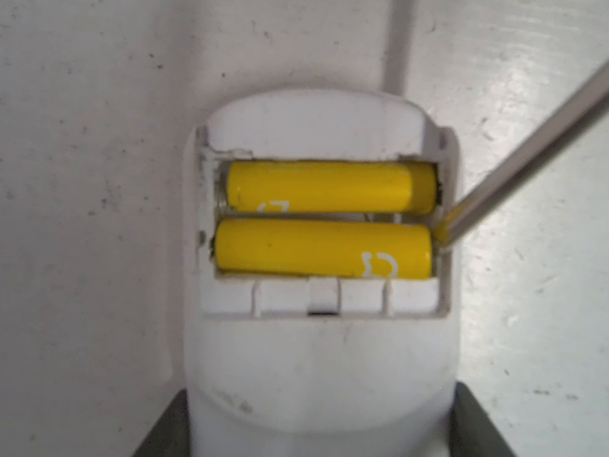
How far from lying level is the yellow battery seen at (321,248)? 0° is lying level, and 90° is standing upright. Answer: 3°
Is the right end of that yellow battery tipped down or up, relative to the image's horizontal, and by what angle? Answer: 2° down
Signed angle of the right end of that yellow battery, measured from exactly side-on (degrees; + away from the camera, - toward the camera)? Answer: -1
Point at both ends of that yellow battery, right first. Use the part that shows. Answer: (431,252) and (214,245)
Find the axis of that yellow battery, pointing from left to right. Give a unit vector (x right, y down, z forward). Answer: [1.00, 0.02, -0.06]
